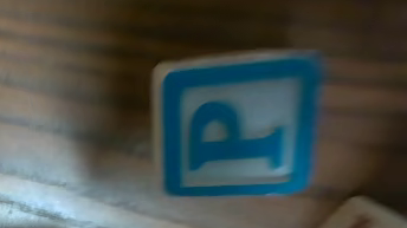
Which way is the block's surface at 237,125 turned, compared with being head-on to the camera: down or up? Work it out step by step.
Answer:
Normal (right, down, forward): (0.17, 0.16, -0.97)
Result: Down.
